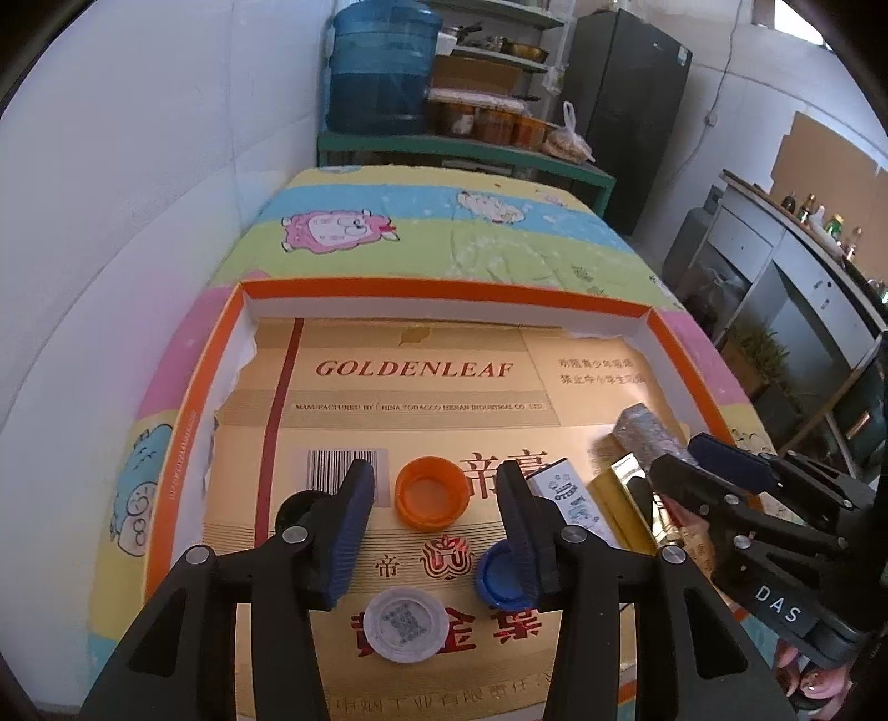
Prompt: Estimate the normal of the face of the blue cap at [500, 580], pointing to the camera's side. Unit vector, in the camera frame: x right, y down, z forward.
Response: x=0.35, y=-0.53, z=-0.77

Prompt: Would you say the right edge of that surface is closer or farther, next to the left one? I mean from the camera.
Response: farther

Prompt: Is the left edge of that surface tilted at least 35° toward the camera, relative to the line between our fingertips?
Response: no

